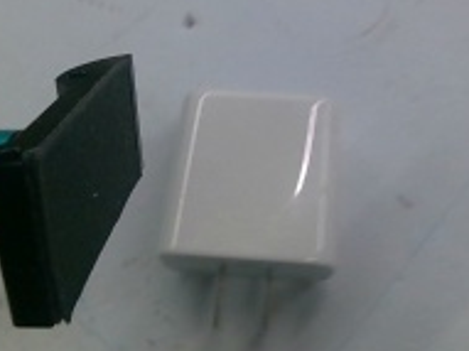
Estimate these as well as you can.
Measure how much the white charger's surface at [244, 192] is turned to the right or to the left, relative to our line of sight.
2° left
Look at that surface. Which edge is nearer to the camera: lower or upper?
lower
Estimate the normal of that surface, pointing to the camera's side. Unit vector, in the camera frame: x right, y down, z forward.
(-0.04, -0.34, -0.94)
